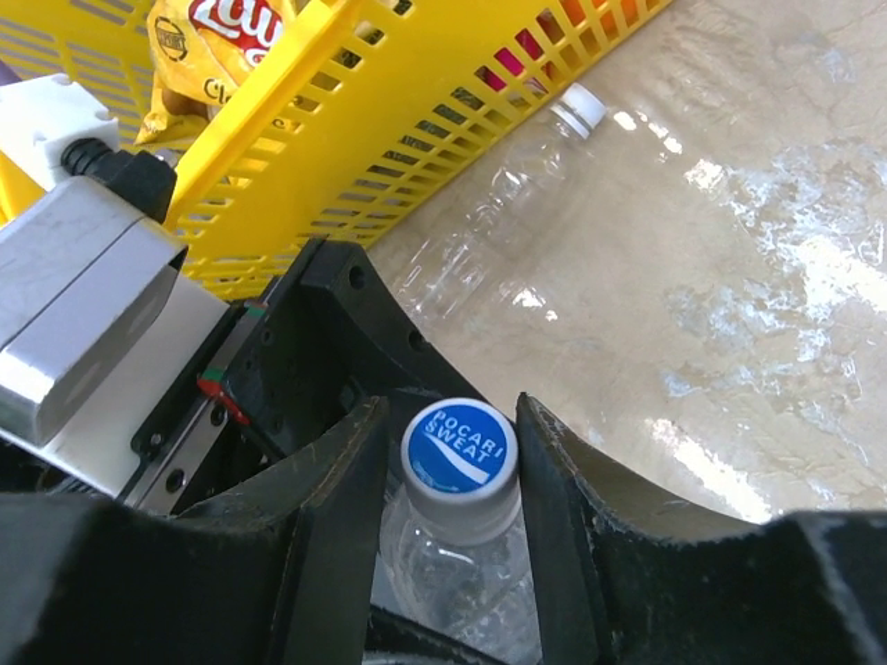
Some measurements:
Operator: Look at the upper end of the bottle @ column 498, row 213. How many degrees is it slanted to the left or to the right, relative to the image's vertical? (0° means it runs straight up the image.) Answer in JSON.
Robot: {"direction": "right", "degrees": 39}
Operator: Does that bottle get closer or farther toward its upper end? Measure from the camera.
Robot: closer
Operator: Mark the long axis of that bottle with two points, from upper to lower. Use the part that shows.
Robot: column 592, row 95 and column 413, row 320
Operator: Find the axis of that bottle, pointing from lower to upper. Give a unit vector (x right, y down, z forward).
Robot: (0.58, -0.68, -0.44)
